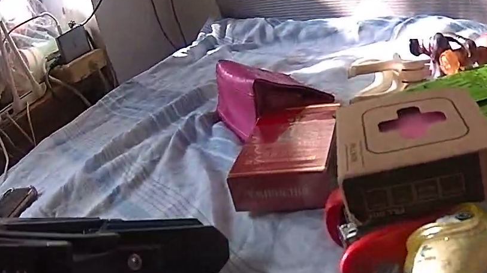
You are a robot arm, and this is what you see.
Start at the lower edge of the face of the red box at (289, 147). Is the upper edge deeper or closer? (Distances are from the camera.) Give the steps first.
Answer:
Normal (right, down, forward): [-0.25, -0.88, -0.40]
Result: deeper
